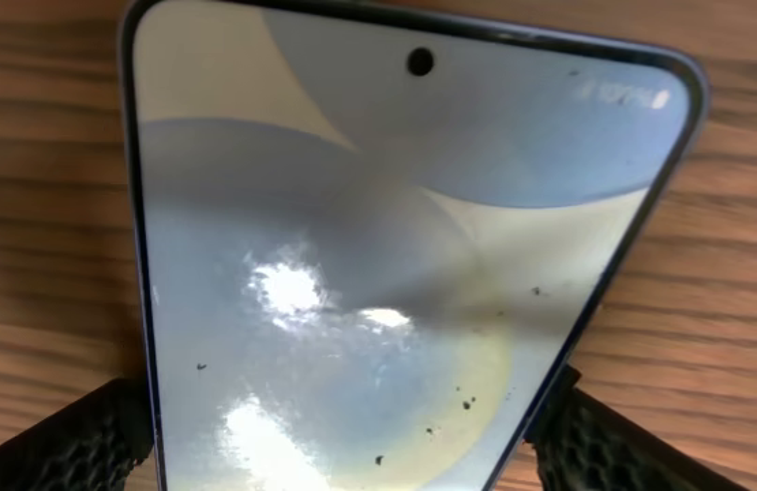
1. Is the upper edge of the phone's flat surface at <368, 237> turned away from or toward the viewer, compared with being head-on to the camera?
toward
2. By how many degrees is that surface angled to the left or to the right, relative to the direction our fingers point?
left by 2 deg
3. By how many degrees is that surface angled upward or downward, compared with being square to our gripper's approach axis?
down by 2 deg
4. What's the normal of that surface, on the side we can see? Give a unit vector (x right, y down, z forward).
x=0.07, y=0.47, z=-0.88
